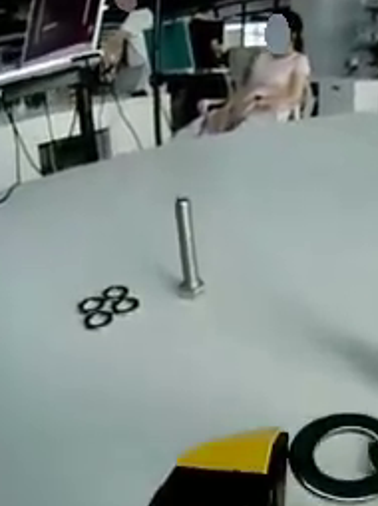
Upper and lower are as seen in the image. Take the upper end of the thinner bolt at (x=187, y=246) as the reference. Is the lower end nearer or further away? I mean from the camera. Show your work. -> Ends: lower (x=193, y=297); upper (x=182, y=195)
Axis, upper to lower (right, down, forward): (0.09, 0.86, 0.50)
Result: Further away
